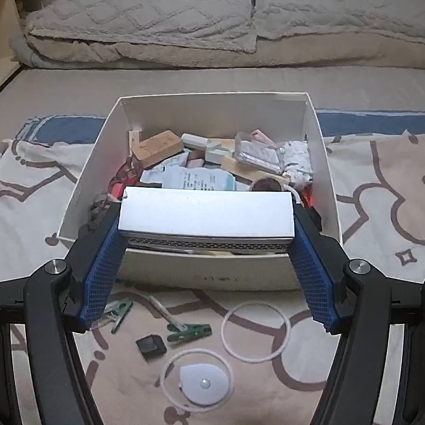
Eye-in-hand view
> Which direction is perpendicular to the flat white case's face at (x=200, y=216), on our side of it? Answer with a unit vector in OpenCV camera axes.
[0.04, -0.44, -0.90]
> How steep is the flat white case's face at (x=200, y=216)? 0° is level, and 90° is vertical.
11 degrees
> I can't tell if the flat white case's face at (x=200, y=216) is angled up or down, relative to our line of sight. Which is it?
up
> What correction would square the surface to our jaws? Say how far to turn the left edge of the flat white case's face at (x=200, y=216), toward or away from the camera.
turn it away from the camera by 1 degree
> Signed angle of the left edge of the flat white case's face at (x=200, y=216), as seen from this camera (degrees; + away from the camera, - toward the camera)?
0
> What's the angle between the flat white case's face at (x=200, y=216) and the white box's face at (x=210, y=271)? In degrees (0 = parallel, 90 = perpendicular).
84 degrees
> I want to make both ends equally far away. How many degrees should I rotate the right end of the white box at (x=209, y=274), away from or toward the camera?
turn it away from the camera by 7 degrees
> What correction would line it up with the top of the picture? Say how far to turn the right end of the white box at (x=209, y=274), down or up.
turn it up by 3 degrees
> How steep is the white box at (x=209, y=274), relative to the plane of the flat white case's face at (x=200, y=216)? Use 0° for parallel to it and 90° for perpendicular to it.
7 degrees
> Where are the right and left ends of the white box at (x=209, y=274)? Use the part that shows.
(x=299, y=273) and (x=119, y=265)
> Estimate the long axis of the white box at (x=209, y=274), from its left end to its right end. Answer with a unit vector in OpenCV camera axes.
[0.99, 0.02, -0.11]
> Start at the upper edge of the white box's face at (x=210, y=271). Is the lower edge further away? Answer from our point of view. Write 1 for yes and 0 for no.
1
